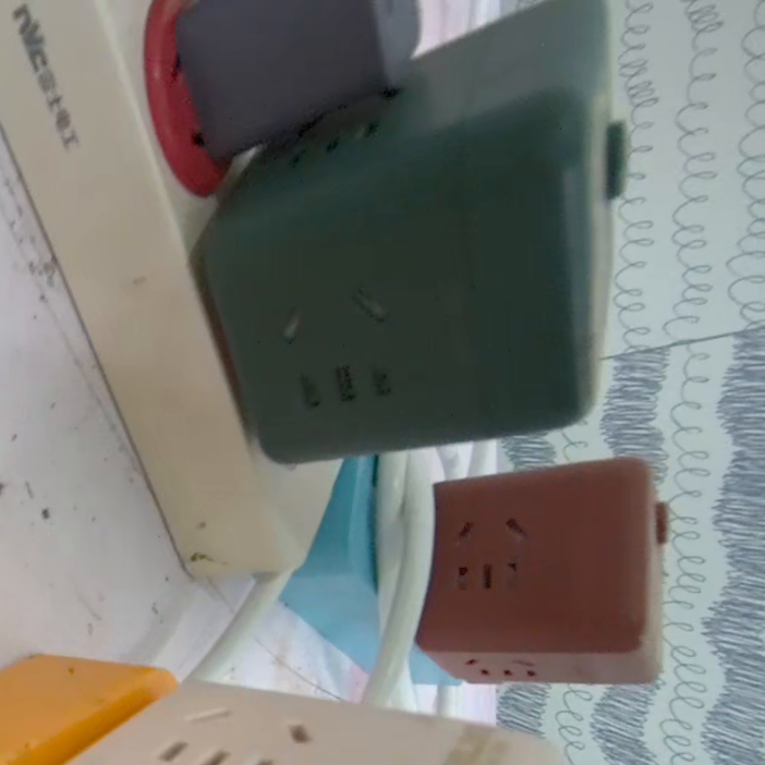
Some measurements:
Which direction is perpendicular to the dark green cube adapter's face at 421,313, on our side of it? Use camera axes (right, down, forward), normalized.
[-0.14, 0.54, -0.83]

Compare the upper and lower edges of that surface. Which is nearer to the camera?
The upper edge.

